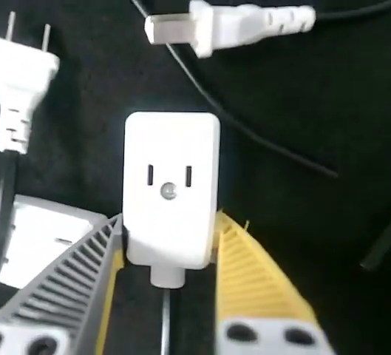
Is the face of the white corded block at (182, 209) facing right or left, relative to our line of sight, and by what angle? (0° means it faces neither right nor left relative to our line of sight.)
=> 5 deg left
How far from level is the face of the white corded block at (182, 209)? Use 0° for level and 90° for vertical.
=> 1 deg
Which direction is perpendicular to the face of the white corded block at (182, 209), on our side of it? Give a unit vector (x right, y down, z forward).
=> x=-0.05, y=0.04, z=-1.00
